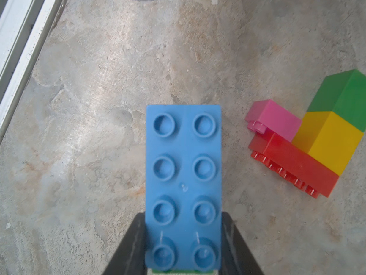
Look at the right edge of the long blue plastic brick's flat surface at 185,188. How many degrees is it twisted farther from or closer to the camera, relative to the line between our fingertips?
closer by 4°
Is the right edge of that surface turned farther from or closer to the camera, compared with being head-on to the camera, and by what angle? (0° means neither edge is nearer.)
closer by 3°
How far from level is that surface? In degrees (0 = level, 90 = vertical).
8°
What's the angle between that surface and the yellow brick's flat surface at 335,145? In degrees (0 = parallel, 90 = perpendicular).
8°
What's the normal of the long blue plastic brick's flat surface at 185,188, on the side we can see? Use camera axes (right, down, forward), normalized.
[-0.06, 0.05, -1.00]
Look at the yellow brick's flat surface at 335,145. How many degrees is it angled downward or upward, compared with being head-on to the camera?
down by 11°
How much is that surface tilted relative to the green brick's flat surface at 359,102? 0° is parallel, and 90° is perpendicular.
0°
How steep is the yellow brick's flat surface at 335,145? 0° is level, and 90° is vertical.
5°
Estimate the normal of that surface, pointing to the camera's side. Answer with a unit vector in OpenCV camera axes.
[0.01, 0.16, -0.99]
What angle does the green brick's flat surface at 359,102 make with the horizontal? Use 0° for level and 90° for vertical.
5°
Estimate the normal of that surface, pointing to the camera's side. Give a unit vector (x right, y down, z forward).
[0.01, 0.16, -0.99]
